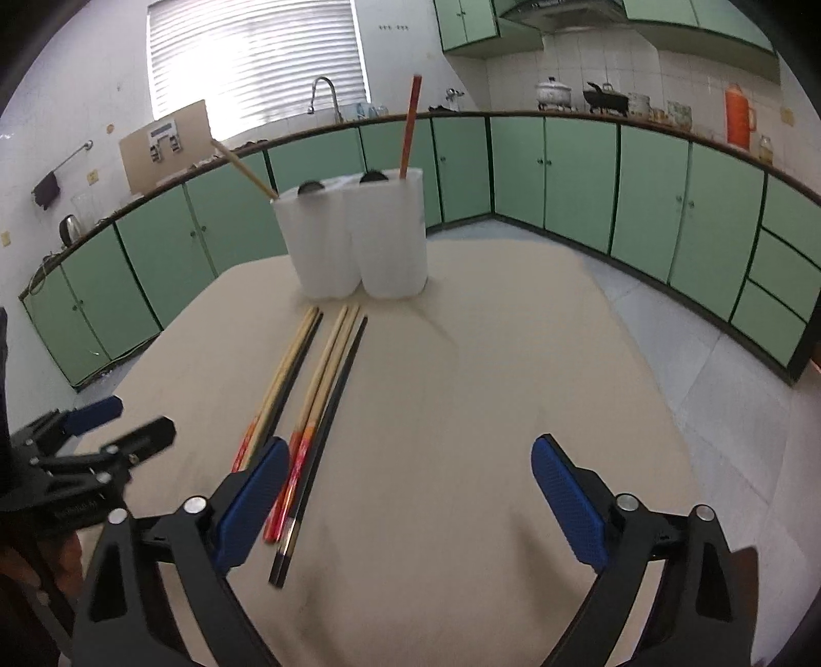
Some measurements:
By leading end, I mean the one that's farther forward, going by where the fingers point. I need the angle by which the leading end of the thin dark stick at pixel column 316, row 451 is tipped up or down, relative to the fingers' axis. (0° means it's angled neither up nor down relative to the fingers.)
up by 25°
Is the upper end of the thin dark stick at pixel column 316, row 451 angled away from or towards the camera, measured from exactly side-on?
away from the camera
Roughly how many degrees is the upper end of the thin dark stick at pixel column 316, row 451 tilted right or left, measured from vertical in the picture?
right by 19°
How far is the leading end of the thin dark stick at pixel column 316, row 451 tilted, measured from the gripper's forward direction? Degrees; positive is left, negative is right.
-7
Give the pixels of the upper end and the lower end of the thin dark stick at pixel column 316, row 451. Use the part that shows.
column 366, row 315 and column 275, row 587
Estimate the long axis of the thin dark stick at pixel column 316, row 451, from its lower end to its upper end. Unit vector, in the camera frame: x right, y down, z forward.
(0.11, -0.60, 0.79)
